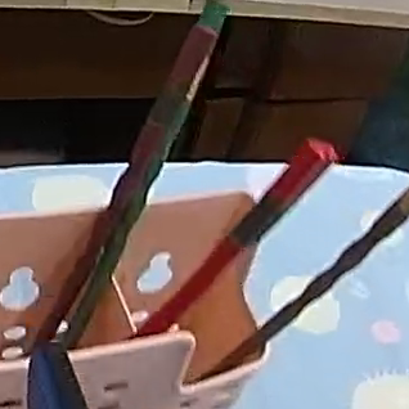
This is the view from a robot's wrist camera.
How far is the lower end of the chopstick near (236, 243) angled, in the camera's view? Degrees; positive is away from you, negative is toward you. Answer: 27
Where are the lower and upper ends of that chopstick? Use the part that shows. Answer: (140, 340) and (328, 142)
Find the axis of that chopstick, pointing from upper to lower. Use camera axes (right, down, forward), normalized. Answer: (-0.61, 0.67, 0.43)
